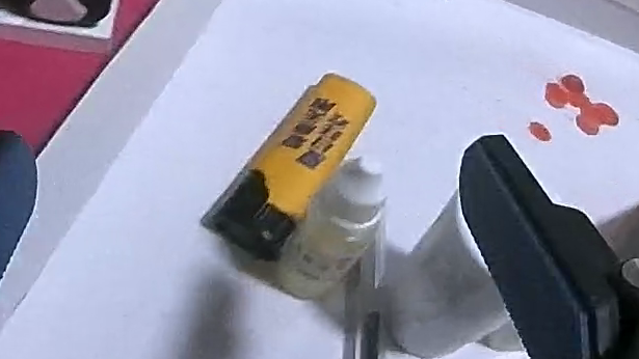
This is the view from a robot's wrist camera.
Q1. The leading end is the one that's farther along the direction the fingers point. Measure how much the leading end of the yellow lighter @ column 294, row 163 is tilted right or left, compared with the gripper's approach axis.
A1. 32° right

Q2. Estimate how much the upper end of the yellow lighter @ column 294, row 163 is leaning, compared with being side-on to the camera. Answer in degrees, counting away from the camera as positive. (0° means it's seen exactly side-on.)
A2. 37

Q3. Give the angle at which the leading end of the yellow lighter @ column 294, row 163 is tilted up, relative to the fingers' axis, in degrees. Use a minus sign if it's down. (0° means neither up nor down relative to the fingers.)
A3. 20

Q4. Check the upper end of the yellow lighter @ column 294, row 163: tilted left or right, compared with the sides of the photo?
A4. Right

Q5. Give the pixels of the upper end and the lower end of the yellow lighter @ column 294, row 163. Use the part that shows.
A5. column 349, row 78 and column 237, row 246

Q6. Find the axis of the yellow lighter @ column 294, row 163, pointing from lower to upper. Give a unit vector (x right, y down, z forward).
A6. (0.42, -0.69, 0.58)

